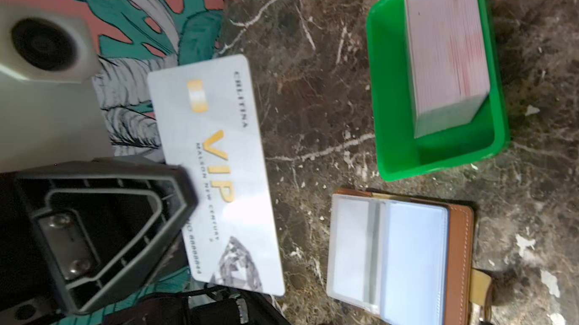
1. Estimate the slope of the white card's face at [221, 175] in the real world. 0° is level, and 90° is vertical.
25 degrees
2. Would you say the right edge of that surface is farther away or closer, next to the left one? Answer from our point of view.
Closer
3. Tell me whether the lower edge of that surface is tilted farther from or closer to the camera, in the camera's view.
Farther from the camera
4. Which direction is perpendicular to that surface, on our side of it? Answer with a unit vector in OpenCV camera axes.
(-0.66, 0.18, -0.73)
